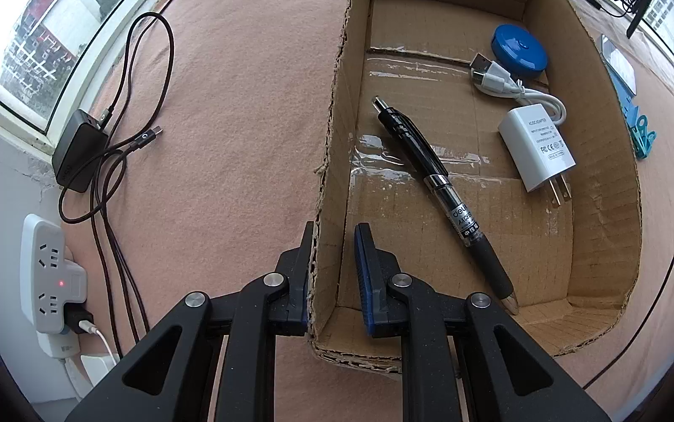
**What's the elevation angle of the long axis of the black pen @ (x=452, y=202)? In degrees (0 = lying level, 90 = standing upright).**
2°

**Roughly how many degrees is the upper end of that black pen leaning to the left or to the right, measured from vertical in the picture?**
32° to the left

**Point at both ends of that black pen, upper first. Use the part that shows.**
(x=377, y=95) and (x=515, y=315)

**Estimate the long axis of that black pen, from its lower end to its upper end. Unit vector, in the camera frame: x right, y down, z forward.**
(-0.50, -0.86, 0.13)

